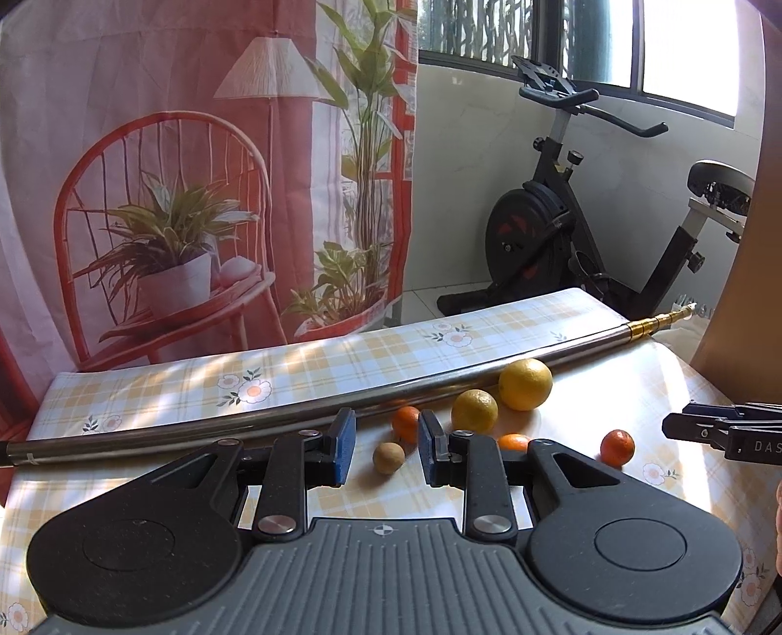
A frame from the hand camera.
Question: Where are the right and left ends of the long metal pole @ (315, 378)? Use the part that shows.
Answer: (634, 306) and (1, 428)

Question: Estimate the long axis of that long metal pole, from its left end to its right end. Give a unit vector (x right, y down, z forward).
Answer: (0.93, -0.16, 0.33)

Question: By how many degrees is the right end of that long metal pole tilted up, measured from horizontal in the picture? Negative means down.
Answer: 11

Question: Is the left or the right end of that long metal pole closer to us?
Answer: Left.

